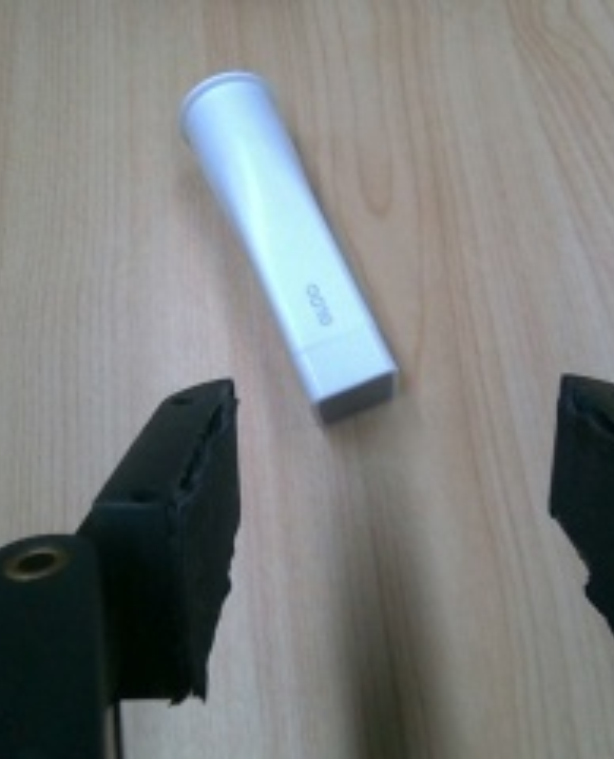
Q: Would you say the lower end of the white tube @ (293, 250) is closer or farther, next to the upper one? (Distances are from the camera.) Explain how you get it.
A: Ends: lower (368, 407); upper (210, 77)
Axis, upper to lower (right, down, forward): (0.38, 0.85, -0.37)
Result: Closer
